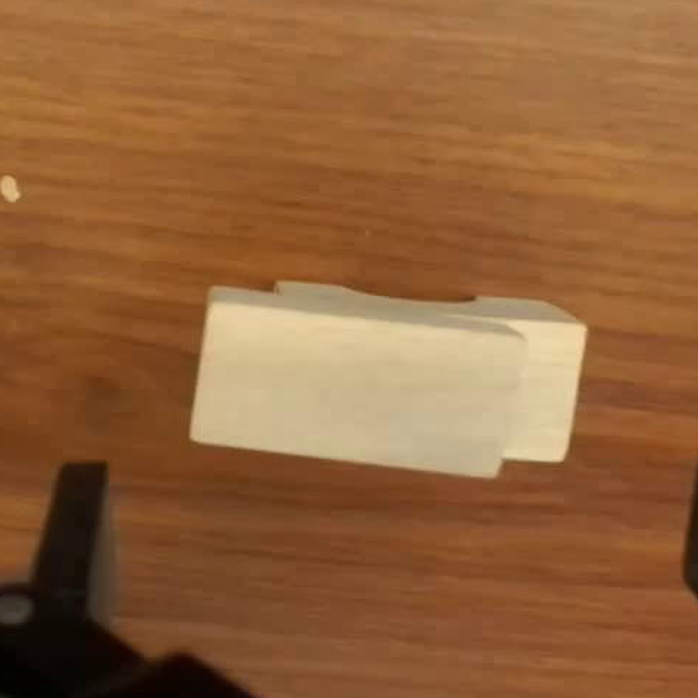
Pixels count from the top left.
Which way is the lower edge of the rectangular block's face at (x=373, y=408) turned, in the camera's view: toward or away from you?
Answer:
away from me
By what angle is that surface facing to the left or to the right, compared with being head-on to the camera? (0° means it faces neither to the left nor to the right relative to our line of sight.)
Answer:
7 degrees to the right
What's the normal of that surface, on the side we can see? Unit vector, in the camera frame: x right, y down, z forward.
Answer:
[0.10, 0.21, -0.97]
